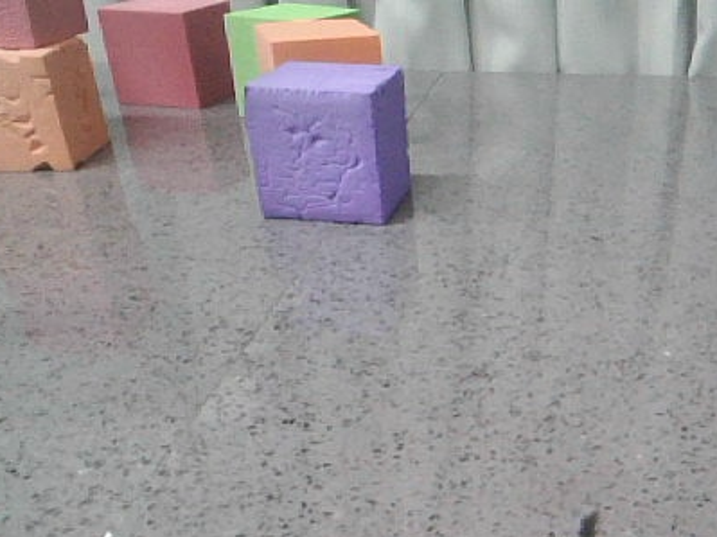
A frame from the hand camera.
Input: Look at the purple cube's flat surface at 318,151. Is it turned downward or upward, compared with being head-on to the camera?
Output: Down.
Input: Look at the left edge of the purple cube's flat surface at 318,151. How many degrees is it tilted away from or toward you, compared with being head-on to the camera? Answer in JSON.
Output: {"direction": "away", "degrees": 20}
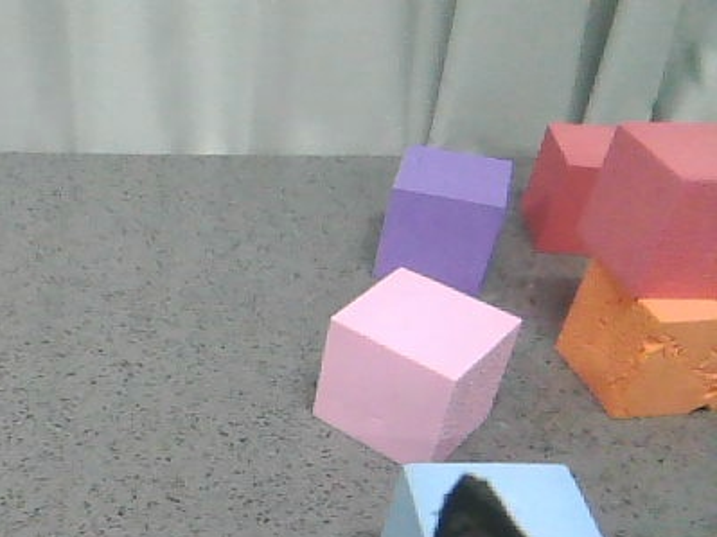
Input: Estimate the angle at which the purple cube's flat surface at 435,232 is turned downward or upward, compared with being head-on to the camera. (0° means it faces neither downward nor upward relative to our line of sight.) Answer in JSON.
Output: {"direction": "down", "degrees": 29}
